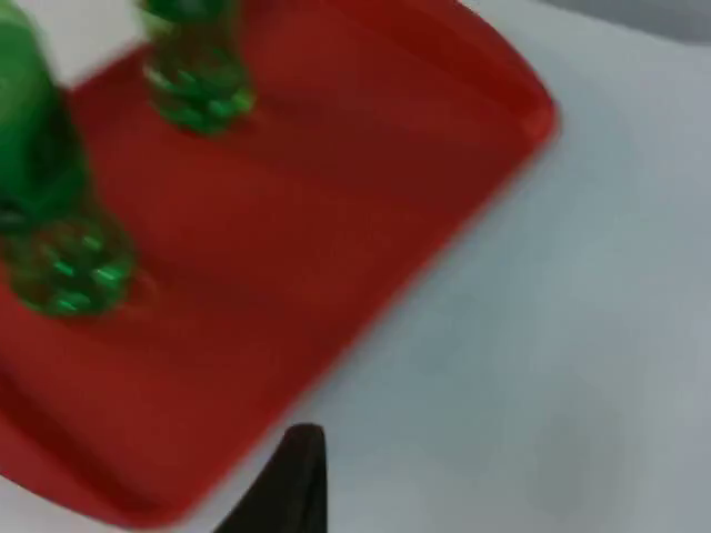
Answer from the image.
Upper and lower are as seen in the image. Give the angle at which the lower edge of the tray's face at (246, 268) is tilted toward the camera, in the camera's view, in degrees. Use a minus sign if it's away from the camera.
32

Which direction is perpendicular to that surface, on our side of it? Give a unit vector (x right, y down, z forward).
x=0.02, y=-0.53, z=-0.85

